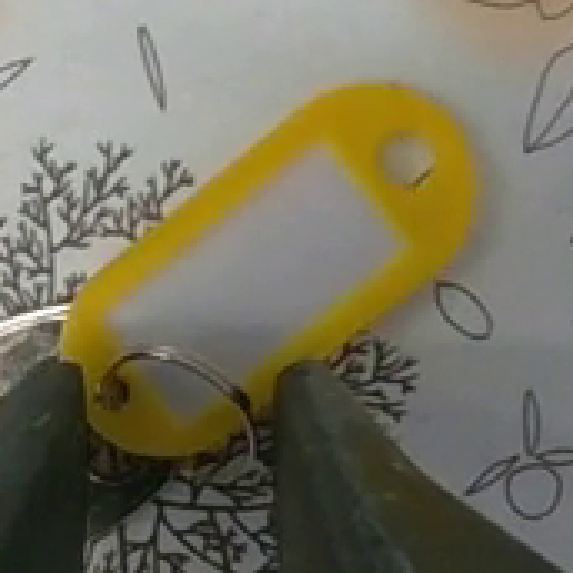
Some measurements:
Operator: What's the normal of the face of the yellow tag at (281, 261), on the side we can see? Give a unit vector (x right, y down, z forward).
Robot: x=-0.06, y=0.01, z=-1.00
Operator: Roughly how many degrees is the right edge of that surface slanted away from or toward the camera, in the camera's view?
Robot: 4° toward the camera
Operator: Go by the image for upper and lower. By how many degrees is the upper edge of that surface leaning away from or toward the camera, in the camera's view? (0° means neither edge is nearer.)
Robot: 0°
